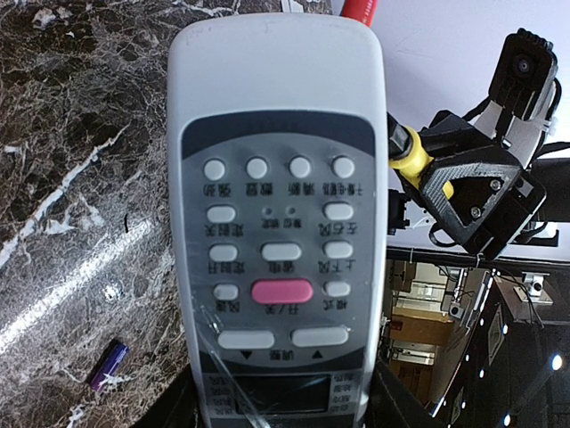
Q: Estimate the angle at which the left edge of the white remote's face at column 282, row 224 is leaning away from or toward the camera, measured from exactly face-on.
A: toward by 2°
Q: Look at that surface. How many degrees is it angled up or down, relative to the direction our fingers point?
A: up by 17°
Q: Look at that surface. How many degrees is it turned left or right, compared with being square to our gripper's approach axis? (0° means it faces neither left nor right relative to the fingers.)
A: right by 1°
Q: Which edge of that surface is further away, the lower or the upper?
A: lower
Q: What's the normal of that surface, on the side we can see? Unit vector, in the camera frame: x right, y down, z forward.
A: x=0.03, y=0.11, z=-0.99
